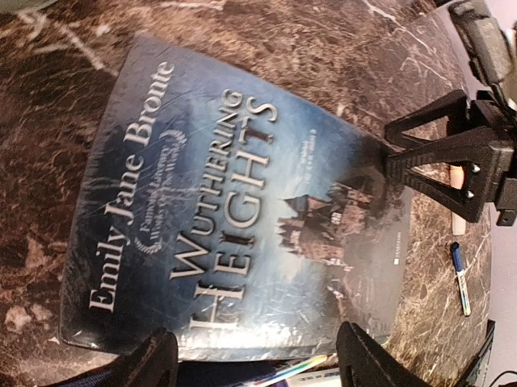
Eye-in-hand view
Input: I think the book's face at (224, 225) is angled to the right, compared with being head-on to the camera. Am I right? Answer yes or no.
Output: Yes
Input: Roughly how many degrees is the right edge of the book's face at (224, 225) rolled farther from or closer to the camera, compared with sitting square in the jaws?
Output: 27 degrees farther from the camera
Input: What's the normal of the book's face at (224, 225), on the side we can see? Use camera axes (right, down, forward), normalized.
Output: [0.47, -0.08, -0.88]
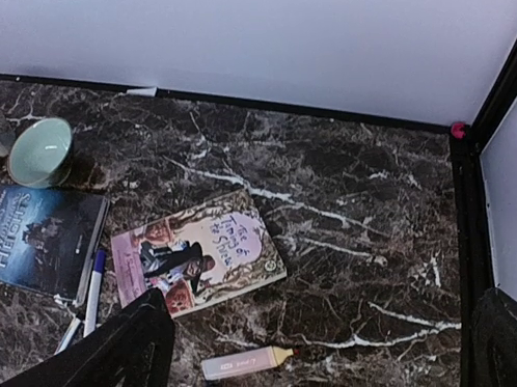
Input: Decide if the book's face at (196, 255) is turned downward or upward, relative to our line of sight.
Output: Upward
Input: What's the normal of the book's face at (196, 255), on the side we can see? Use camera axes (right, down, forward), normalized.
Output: [-0.12, -0.58, -0.80]
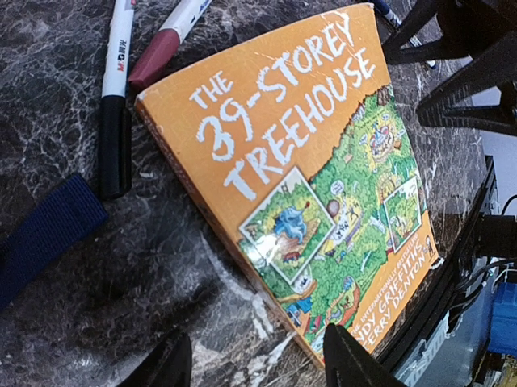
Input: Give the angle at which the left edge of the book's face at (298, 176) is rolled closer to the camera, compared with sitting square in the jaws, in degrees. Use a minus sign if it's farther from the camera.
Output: 28
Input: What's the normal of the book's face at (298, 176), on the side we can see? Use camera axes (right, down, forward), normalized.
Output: [0.48, 0.03, -0.88]
